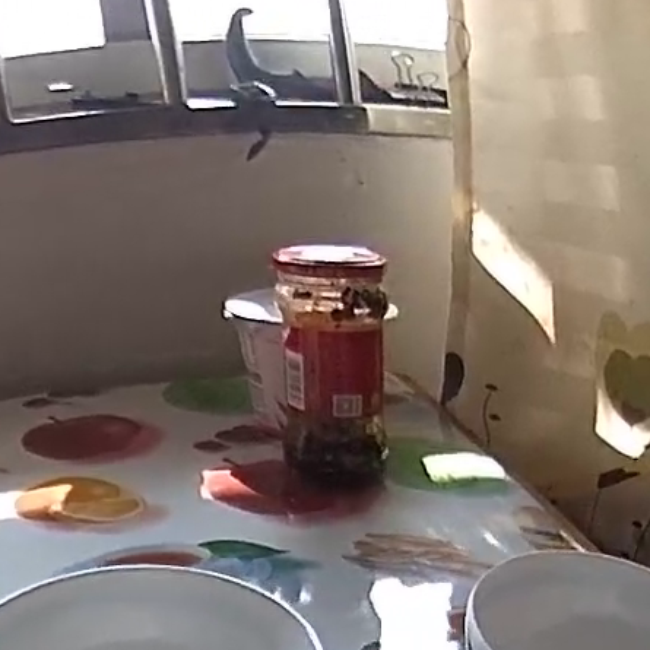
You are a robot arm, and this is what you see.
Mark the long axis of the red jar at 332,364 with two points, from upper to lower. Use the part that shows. 328,244 and 332,485
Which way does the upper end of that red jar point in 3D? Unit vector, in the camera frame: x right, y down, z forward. x=0.01, y=-0.97, z=-0.23
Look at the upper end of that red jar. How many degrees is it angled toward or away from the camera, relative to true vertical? Away from the camera by 1 degree.
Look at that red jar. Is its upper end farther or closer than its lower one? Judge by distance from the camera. Closer.
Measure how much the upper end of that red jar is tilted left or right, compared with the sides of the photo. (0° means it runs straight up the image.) Left by 1 degree.
